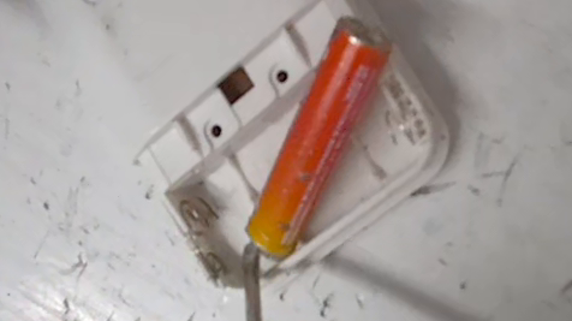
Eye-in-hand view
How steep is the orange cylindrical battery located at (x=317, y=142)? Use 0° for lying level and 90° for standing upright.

12 deg.

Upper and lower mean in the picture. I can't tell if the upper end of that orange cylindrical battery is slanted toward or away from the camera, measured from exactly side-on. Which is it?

Toward.

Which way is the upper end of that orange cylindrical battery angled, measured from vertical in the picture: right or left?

Right.

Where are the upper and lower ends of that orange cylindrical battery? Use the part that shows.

(x=370, y=26) and (x=265, y=254)

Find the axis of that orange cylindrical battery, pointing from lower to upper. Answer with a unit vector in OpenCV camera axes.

(0.41, -0.85, -0.34)

